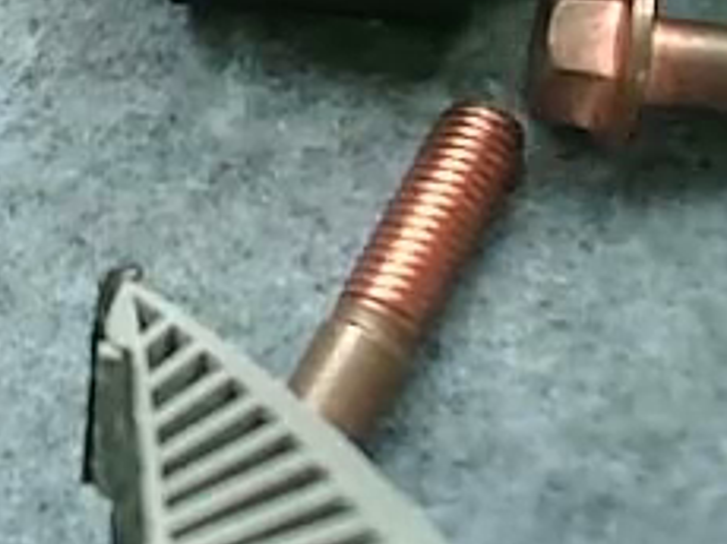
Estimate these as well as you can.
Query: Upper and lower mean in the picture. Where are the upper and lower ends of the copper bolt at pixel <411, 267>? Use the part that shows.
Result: <496, 107> and <328, 424>
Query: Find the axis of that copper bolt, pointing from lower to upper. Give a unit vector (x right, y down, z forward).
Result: [0.44, -0.84, 0.31]
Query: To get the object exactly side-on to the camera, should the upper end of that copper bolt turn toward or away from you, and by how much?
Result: Turn it 19° toward me
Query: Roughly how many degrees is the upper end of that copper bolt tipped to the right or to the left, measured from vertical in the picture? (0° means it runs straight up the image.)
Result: 28° right
